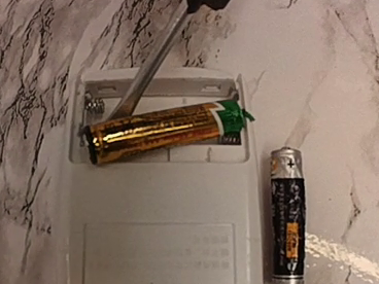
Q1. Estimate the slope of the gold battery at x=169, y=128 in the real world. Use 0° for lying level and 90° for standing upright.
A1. 21 degrees.

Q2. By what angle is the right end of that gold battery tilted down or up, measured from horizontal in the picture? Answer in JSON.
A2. {"direction": "up", "degrees": 11}

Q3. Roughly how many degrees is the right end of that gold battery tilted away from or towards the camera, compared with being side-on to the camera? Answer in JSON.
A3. {"direction": "away", "degrees": 11}

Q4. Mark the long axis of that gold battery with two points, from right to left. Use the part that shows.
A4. x=251, y=114 and x=87, y=147

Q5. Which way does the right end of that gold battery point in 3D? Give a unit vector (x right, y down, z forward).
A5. x=0.95, y=-0.20, z=0.23

